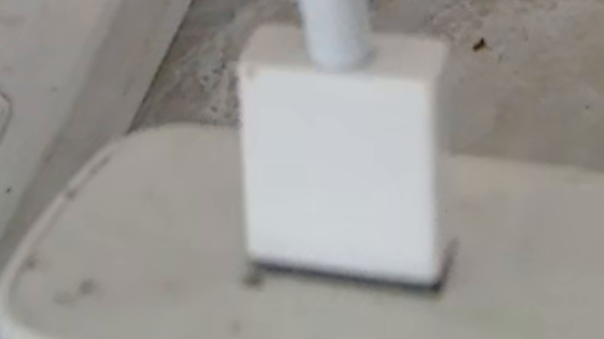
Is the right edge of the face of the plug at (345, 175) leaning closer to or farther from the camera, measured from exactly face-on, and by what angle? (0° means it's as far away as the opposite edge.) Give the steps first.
Normal (right, down, forward): x=-0.25, y=0.45, z=-0.86
Result: closer to the camera by 14 degrees
